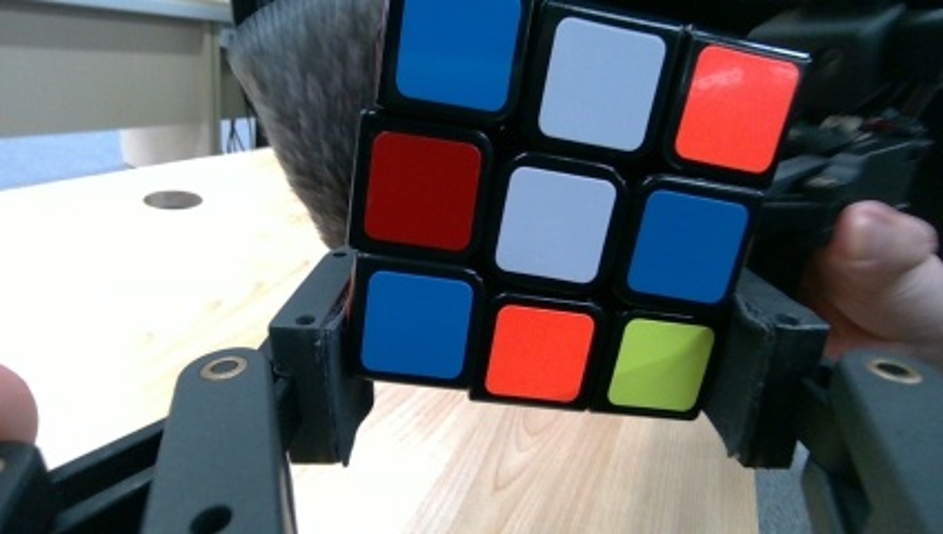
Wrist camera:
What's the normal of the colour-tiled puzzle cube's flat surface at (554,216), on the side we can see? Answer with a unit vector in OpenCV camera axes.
[0.03, 0.27, -0.96]
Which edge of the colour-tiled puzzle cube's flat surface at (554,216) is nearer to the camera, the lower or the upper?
upper
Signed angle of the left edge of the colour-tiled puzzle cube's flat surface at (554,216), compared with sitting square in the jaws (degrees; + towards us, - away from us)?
1
